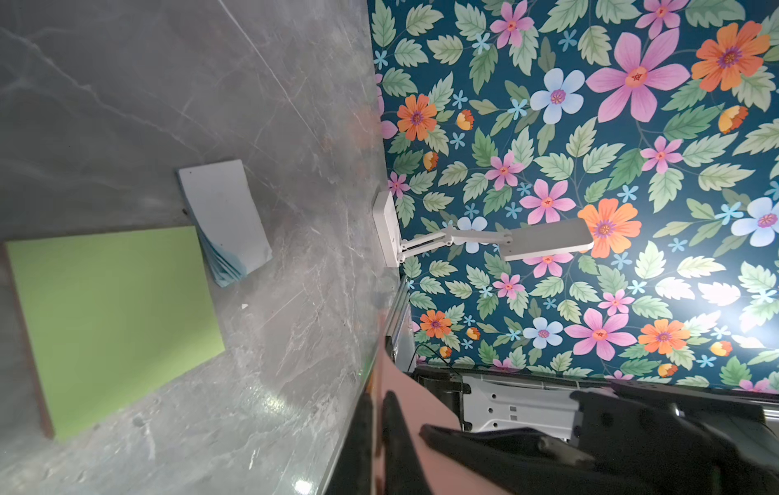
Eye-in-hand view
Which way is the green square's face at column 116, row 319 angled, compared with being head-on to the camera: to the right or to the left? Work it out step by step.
Normal (right, down, forward): [0.96, -0.02, -0.28]
Result: to the right

